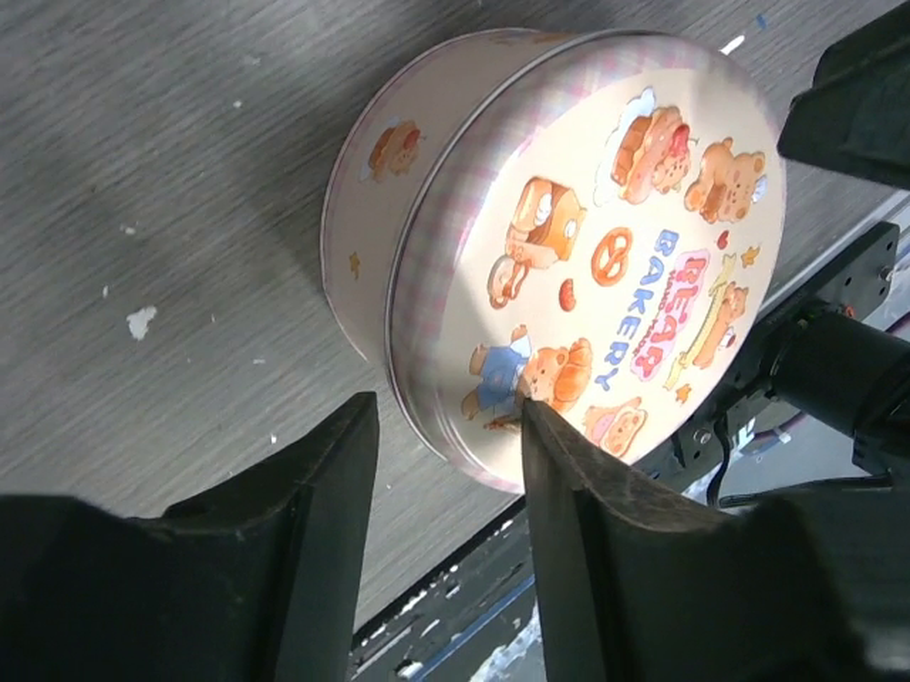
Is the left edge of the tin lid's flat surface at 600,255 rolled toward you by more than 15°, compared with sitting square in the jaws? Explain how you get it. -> Normal (right, down, forward): [0.48, 0.43, -0.76]
Line between the fingertips: [1.00, 0.01, 0.01]
Result: yes
